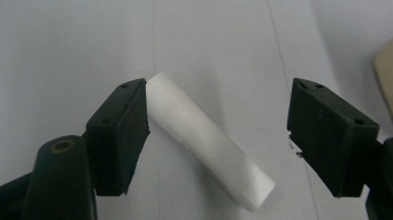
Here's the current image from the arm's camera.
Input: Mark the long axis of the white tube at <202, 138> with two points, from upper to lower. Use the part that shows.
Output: <147, 82> and <263, 201>
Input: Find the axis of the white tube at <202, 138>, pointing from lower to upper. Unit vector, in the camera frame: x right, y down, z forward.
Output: [-0.70, -0.71, 0.06]
